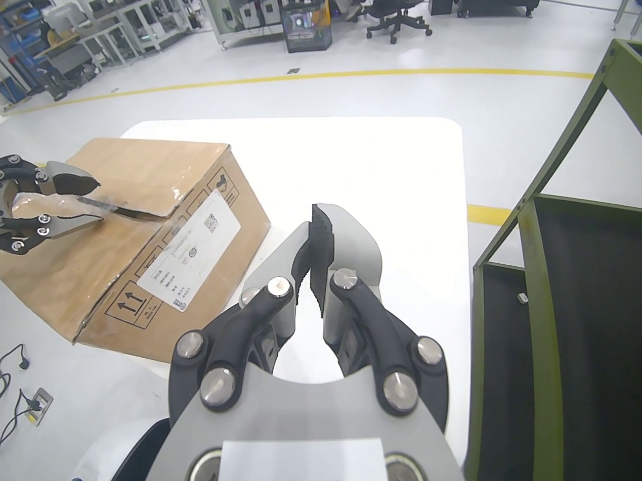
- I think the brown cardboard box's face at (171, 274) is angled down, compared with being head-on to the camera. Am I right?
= yep
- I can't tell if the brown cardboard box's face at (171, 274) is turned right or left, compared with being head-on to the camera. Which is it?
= right
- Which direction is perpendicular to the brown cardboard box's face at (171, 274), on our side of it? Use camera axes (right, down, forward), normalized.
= [0.92, 0.21, -0.34]
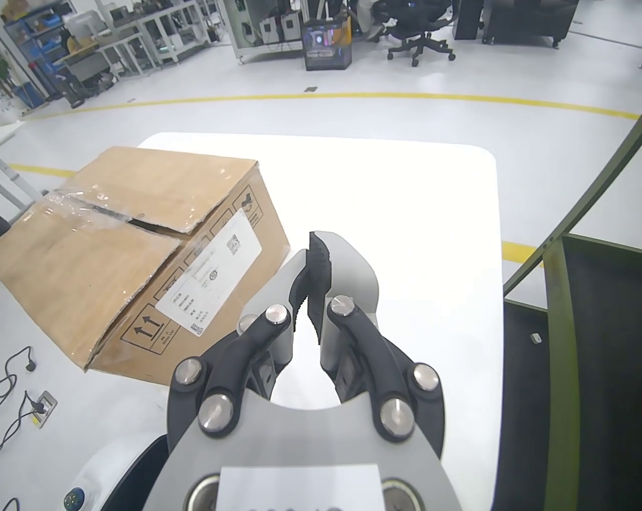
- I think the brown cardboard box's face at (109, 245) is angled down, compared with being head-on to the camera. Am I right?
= nope
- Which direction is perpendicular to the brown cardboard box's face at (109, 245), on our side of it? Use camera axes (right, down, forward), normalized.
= [-0.13, -0.56, -0.82]
